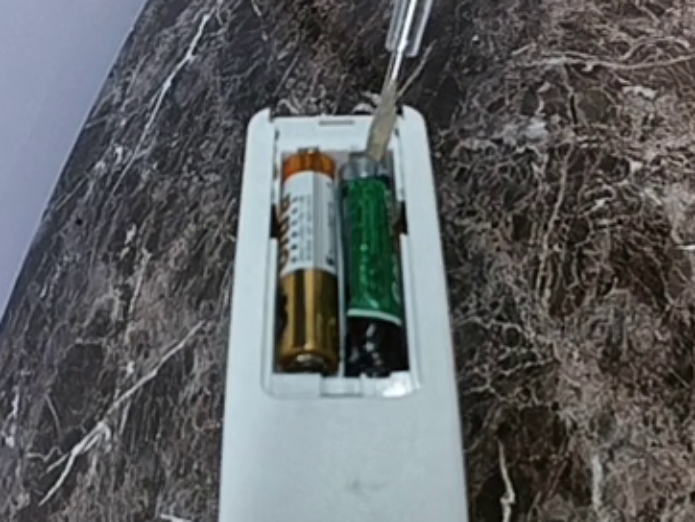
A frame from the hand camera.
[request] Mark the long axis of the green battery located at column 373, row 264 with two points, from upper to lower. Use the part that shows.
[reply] column 368, row 153 and column 377, row 375
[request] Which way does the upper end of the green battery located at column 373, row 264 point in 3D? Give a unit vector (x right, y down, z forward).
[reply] x=-0.01, y=-0.84, z=0.54
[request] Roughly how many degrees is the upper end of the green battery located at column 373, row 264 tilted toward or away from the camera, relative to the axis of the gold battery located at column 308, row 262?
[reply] 0 degrees.
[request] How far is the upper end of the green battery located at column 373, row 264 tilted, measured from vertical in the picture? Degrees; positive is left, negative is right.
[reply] 2
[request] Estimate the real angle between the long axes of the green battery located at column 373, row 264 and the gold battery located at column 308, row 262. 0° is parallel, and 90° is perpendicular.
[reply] 1 degree.
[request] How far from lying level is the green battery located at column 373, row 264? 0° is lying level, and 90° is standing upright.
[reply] 1 degree.
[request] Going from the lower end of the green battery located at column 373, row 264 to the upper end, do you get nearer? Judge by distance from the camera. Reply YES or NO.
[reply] NO
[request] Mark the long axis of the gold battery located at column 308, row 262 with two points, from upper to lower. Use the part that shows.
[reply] column 309, row 150 and column 307, row 373
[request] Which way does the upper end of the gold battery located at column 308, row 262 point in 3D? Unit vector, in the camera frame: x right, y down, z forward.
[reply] x=-0.03, y=-0.84, z=0.54
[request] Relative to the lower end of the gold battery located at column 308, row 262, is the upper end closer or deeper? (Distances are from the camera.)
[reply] Deeper.
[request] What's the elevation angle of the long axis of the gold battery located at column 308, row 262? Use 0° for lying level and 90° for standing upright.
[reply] 0 degrees.
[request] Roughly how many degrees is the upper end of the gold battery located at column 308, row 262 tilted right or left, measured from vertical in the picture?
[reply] 0 degrees.
